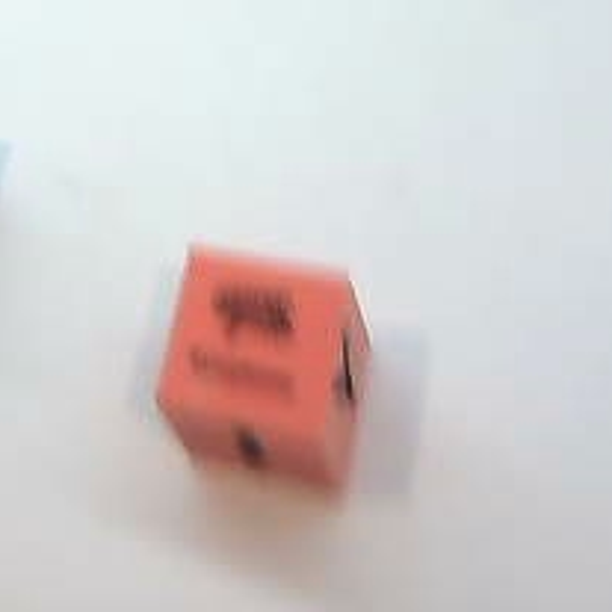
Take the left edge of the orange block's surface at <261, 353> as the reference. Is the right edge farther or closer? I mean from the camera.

closer

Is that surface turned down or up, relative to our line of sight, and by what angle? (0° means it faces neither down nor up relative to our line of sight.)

up by 22 degrees

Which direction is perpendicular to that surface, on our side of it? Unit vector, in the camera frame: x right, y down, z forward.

x=-0.13, y=-0.39, z=-0.91

